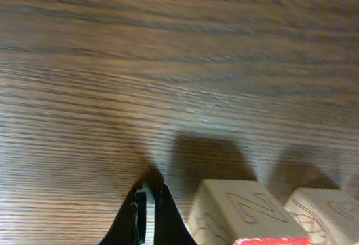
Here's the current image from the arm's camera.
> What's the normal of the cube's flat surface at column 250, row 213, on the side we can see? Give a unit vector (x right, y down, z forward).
x=0.17, y=-0.92, z=-0.36
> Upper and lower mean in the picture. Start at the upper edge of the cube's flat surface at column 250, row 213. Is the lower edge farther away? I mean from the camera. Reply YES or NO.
NO
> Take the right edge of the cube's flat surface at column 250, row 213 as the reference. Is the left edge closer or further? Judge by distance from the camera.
Closer.
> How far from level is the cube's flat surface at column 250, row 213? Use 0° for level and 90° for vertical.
90 degrees.
